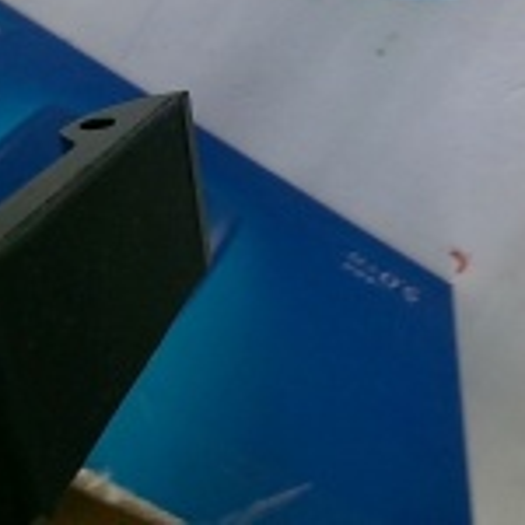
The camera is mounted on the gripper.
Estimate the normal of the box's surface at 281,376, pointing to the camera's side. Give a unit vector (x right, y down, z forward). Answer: x=0.51, y=-0.71, z=-0.49
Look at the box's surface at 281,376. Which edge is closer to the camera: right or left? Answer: Left
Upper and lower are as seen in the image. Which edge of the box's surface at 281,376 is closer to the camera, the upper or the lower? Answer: Lower
